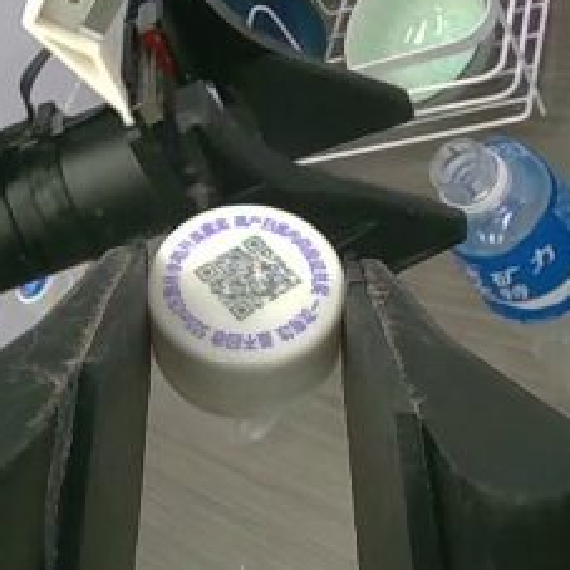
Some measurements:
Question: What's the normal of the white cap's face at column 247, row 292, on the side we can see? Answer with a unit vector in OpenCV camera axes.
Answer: (0.05, -0.57, -0.82)

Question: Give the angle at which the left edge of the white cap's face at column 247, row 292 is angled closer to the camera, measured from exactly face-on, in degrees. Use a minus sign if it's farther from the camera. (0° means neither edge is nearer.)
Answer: 1

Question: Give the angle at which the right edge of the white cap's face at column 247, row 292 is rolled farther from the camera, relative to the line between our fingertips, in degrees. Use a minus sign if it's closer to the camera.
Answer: 2

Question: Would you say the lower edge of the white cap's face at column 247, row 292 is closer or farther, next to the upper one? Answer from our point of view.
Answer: closer

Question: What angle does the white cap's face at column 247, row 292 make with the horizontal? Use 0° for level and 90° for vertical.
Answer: 37 degrees

